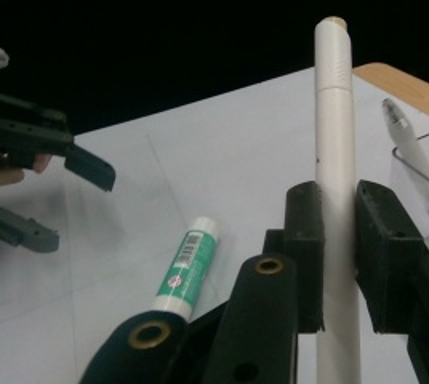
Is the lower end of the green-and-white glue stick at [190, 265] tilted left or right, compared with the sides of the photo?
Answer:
Left.
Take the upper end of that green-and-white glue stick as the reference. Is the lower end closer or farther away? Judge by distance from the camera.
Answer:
Closer.
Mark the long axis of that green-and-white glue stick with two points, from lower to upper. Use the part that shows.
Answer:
[169, 315] and [209, 219]
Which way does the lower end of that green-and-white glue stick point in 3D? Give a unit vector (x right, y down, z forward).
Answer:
[-0.28, 0.64, -0.71]
